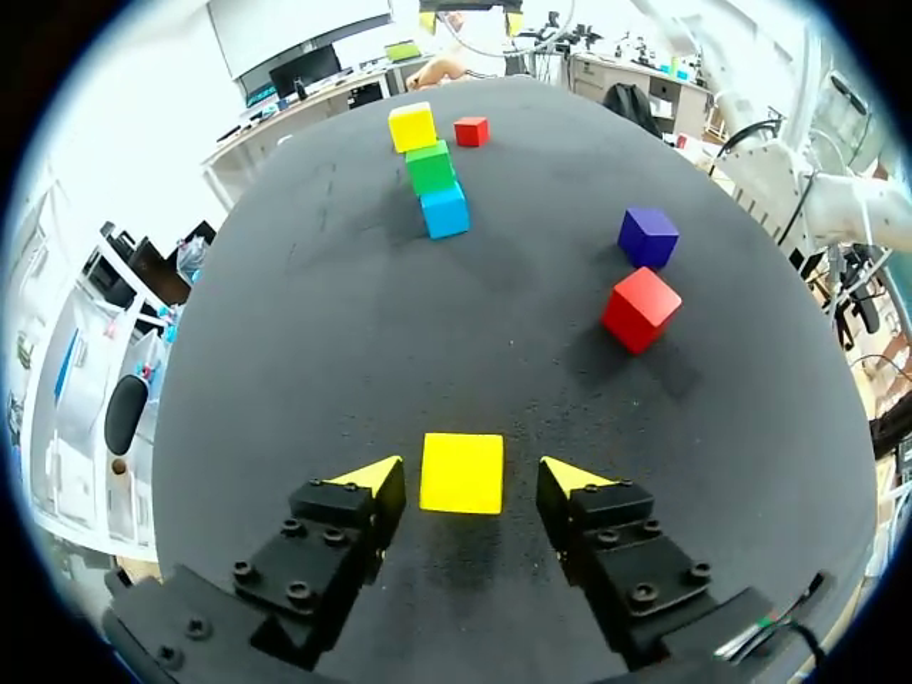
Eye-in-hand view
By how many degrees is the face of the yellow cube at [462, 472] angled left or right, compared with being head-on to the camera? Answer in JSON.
{"direction": "left", "degrees": 8}
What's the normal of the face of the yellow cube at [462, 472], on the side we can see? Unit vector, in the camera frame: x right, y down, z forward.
x=-0.16, y=-0.51, z=-0.85
